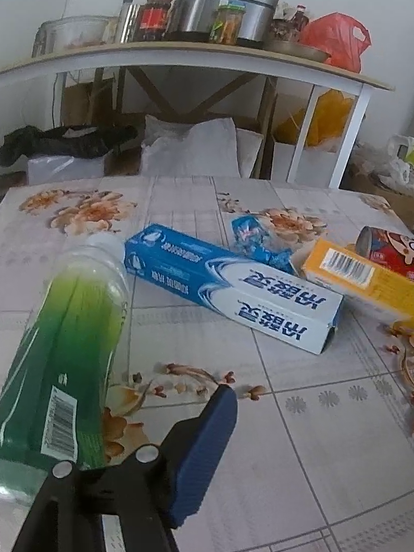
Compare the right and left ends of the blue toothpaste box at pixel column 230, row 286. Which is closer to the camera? right
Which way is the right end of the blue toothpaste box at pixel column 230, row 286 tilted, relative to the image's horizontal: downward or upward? down
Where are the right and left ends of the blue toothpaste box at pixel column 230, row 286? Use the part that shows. column 335, row 331 and column 127, row 240
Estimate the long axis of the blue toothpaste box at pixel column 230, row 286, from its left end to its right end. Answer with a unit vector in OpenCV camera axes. (0.82, 0.36, -0.45)
